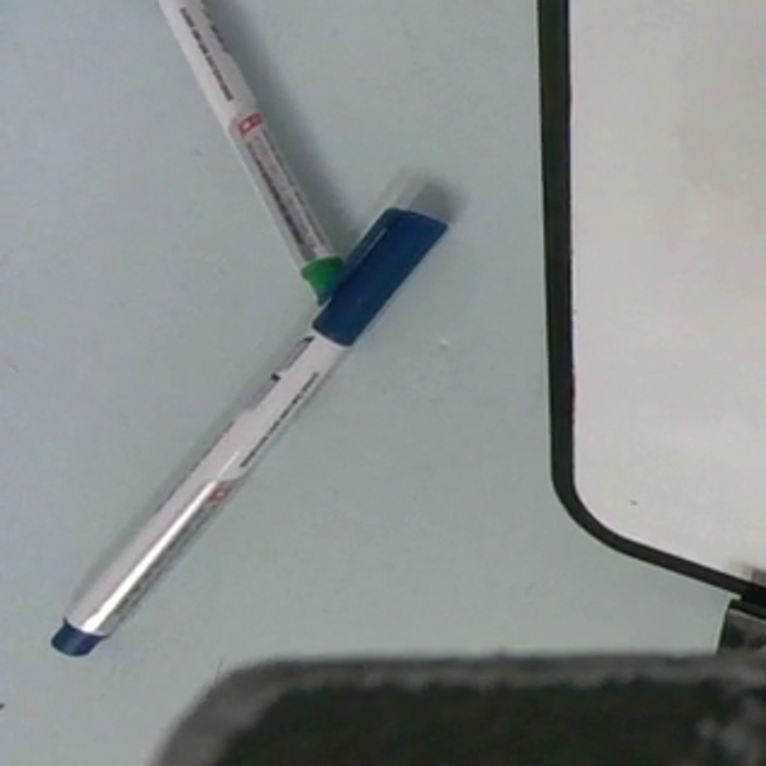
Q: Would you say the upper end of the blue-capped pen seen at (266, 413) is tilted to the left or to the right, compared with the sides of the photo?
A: to the right
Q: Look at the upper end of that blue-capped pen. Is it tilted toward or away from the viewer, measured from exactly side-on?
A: toward the viewer
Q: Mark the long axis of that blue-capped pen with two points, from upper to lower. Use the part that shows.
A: (429, 212) and (67, 654)
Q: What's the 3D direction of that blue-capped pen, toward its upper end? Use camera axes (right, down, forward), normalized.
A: [0.55, -0.81, -0.21]
